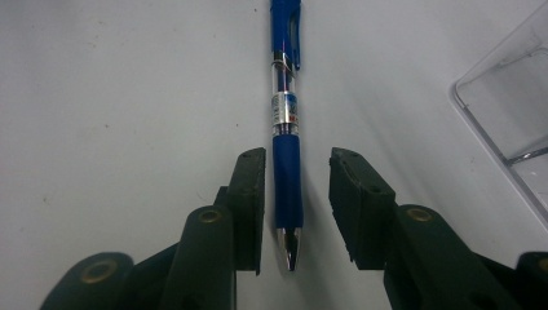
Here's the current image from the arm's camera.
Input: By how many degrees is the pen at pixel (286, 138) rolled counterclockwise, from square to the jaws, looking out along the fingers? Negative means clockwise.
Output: 0
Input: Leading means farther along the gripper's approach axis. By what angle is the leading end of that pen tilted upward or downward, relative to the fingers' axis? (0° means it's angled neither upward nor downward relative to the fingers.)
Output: upward by 55°
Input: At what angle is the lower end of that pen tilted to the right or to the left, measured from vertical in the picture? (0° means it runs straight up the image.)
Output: to the right by 1°
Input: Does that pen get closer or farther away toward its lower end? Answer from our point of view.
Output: closer
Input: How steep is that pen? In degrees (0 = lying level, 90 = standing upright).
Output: 0°
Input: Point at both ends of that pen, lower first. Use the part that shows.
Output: (287, 270) and (285, 0)
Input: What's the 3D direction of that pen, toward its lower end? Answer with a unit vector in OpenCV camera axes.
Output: (0.00, 0.96, -0.30)
